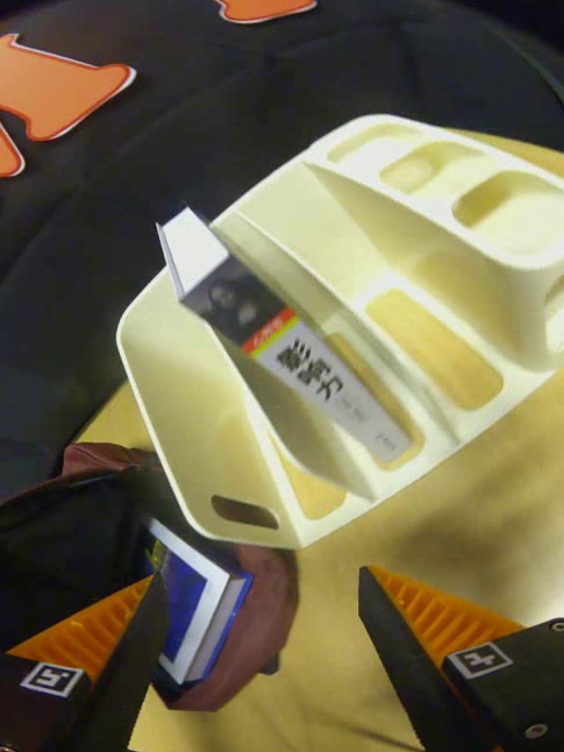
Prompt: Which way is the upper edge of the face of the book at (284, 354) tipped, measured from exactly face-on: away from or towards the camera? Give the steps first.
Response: Normal (right, down, forward): x=0.34, y=0.62, z=-0.71
Result: towards

